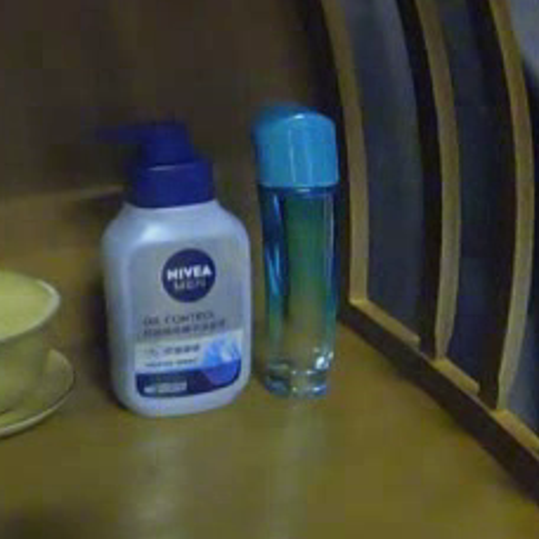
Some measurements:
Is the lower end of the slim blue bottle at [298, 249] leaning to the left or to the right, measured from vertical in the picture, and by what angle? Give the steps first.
Ends: lower [288, 395]; upper [291, 103]
Result: left by 1°

